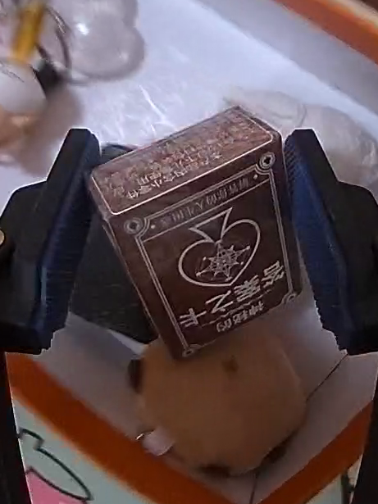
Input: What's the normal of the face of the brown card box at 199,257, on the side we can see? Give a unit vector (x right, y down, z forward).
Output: [0.38, 0.56, -0.74]
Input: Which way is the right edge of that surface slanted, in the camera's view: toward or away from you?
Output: Away from me
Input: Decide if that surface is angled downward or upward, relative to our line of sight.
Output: Downward
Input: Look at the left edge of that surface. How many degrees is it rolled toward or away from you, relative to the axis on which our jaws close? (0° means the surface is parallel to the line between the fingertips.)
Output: Toward me by 22°
